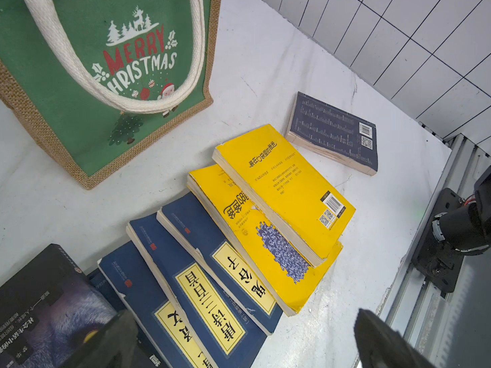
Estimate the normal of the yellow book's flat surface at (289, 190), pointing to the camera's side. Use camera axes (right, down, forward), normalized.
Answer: x=0.36, y=-0.59, z=-0.72
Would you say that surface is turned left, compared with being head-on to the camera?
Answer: no
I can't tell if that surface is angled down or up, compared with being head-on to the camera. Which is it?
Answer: up
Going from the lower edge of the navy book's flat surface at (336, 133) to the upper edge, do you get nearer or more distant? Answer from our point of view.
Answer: more distant
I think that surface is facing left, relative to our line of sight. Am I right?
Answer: no
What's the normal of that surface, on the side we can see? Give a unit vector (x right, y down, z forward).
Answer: x=0.24, y=-0.51, z=-0.82
